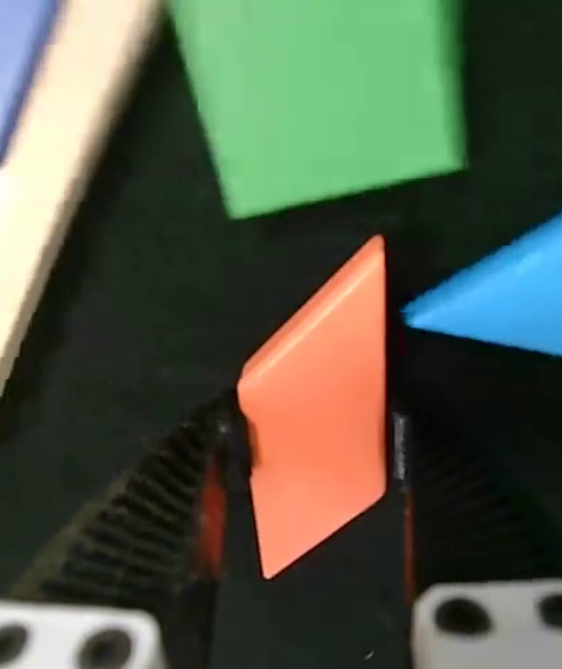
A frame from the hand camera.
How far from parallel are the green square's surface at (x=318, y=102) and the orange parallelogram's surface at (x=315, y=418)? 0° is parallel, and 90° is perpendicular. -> 2°
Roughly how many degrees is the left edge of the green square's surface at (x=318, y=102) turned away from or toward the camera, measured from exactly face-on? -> away from the camera by 1°
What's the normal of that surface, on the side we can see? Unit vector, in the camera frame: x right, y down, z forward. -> x=-0.08, y=0.45, z=-0.89
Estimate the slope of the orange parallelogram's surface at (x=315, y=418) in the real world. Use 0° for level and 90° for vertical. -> 3°
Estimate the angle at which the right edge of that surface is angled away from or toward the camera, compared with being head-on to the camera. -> toward the camera by 1°
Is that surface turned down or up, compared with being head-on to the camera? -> down
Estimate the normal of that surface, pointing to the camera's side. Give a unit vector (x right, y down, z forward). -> x=-0.07, y=0.48, z=-0.87
